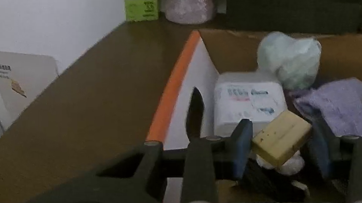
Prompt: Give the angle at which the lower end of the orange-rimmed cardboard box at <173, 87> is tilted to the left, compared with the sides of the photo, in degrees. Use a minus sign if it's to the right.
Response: 21

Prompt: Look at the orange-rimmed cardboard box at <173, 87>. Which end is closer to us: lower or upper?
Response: lower

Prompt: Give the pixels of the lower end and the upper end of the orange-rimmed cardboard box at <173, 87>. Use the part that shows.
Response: <153, 144> and <196, 31>

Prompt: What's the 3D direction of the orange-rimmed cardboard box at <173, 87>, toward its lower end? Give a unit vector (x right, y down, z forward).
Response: (-0.18, 0.56, -0.81)

